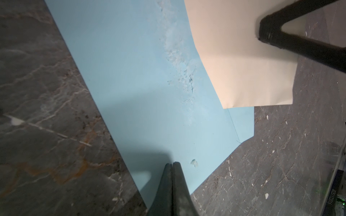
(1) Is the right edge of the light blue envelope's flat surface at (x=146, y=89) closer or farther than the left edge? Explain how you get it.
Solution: Normal (right, down, forward): [0.41, 0.02, -0.91]
Result: farther
